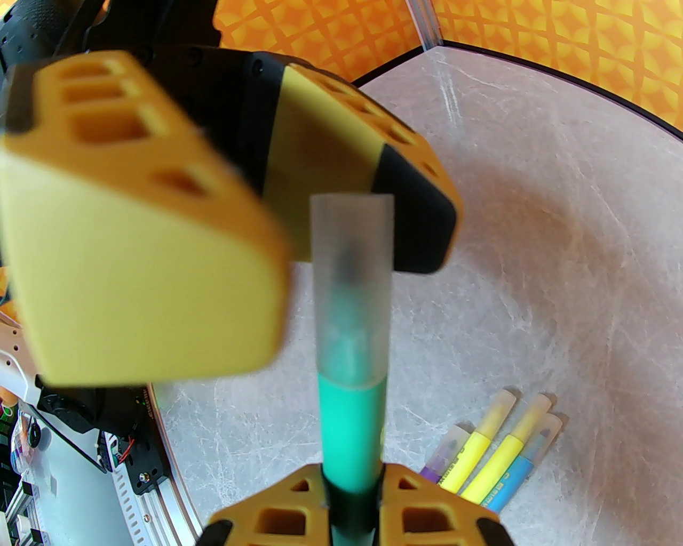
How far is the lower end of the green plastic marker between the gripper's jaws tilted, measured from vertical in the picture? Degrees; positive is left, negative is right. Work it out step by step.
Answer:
Ends: lower (351, 545); upper (353, 193)
Result: 0
